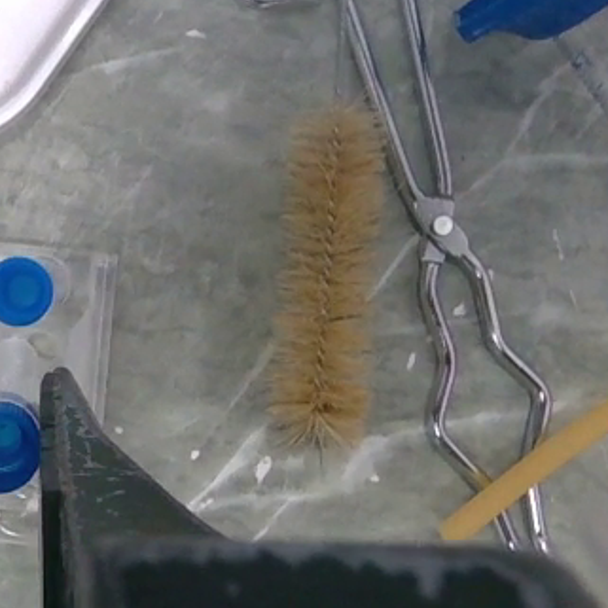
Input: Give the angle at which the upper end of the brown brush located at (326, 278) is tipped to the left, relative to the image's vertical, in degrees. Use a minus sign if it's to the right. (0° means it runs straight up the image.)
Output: -4
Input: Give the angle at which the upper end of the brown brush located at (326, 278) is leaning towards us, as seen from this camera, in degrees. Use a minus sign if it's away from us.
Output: -4
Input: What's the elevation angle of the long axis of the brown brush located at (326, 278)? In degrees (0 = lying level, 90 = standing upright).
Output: 4°.
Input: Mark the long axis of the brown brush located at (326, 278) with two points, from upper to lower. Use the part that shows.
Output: (337, 107) and (315, 447)
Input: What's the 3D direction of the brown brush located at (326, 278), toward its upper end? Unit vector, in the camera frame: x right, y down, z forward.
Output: [0.06, -1.00, 0.03]
